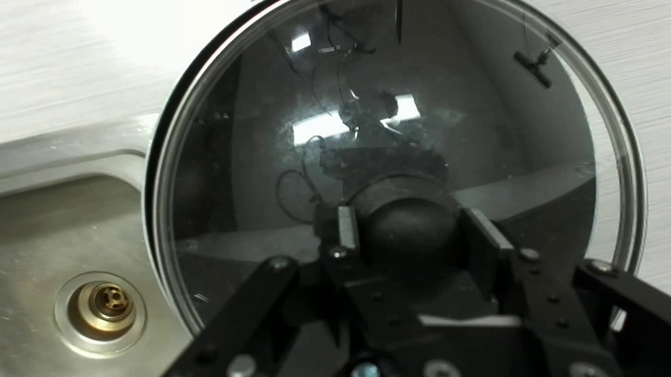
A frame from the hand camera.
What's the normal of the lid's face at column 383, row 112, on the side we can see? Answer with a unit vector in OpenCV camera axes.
[0.00, 0.12, -0.99]
